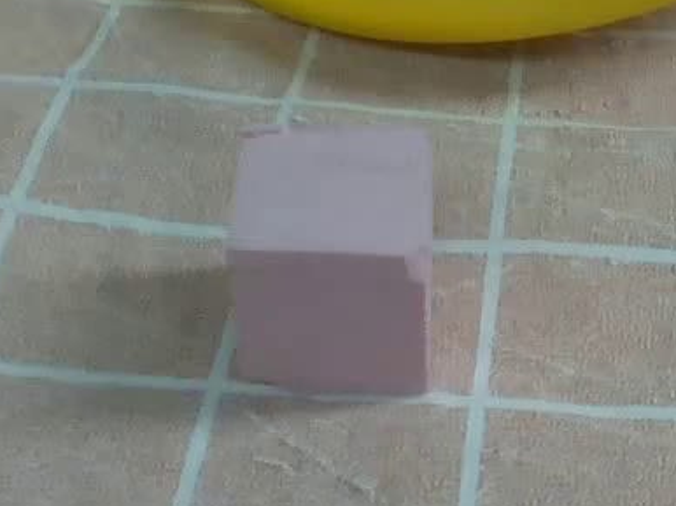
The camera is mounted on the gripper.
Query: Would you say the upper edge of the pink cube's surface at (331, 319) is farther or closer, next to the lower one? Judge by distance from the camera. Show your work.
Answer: Normal (right, down, forward): [-0.14, 0.68, -0.72]
Result: Closer
